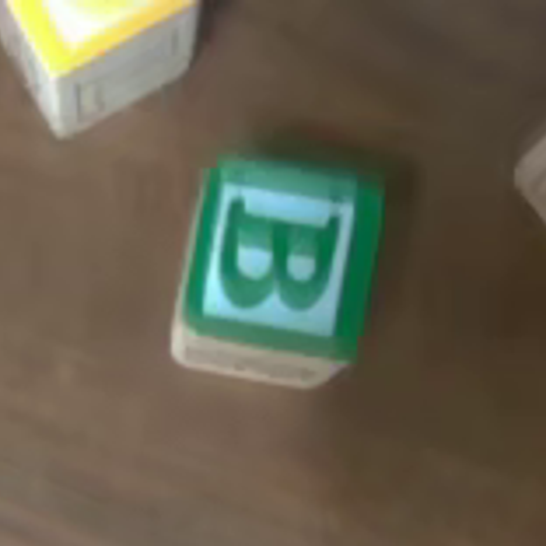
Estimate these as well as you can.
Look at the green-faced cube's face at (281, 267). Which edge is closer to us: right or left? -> Left
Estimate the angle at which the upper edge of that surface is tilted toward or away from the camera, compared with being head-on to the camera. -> Away by 14 deg
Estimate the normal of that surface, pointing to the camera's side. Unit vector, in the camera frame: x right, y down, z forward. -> [0.15, -0.24, -0.96]
